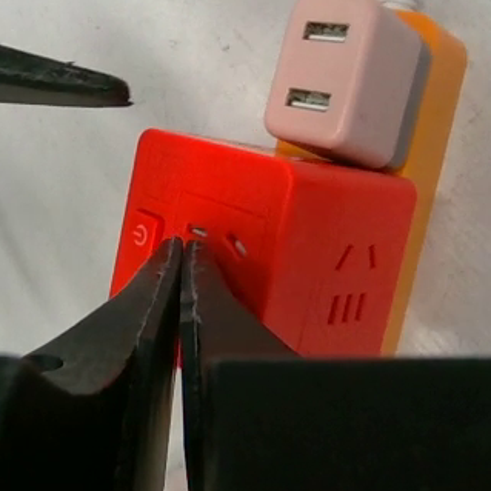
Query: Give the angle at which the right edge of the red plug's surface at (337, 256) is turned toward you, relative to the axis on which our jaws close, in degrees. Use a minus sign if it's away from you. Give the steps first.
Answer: Normal (right, down, forward): (0.70, 0.27, -0.66)
Line between the fingertips: (1.00, 0.01, 0.06)
Result: -42
